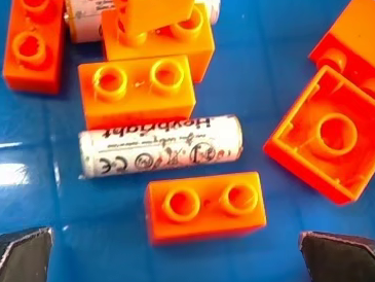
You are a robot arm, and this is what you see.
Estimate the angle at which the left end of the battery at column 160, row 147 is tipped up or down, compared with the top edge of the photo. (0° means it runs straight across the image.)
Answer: Down by 8°
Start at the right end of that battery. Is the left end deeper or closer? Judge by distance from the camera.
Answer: Closer
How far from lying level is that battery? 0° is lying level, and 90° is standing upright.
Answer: 0°
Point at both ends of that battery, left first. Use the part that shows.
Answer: column 81, row 158 and column 242, row 136
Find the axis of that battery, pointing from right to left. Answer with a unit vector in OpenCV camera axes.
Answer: [-0.96, 0.12, -0.24]
